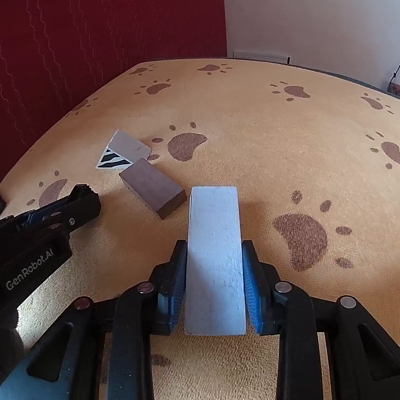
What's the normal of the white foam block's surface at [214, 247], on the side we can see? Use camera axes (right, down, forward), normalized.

x=-0.05, y=-0.59, z=-0.81

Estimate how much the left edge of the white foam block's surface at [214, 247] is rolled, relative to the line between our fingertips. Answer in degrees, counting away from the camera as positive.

0

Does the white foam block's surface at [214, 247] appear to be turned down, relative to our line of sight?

Nope

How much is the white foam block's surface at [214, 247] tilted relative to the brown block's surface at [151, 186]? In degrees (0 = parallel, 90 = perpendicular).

6°

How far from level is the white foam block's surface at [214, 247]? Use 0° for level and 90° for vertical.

4°

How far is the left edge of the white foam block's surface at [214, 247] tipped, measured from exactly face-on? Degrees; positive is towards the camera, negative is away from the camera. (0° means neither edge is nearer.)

0

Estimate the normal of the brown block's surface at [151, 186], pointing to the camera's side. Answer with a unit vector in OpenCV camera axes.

x=-0.15, y=-0.57, z=-0.81

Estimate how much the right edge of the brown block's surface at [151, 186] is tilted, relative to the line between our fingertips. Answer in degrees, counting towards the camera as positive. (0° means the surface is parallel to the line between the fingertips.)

6

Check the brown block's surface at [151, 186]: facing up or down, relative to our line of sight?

Up

